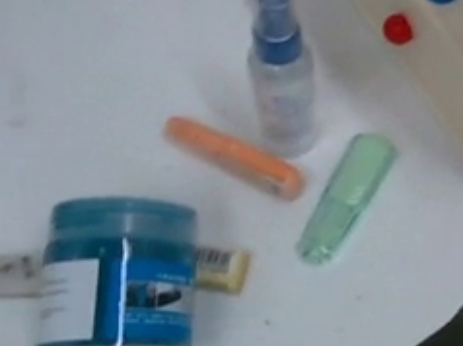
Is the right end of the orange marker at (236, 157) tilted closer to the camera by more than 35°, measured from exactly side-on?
no

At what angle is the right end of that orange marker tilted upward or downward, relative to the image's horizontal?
26° downward

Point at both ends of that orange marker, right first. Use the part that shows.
(303, 188) and (166, 123)

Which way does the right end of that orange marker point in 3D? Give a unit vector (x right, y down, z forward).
x=0.81, y=0.42, z=-0.42

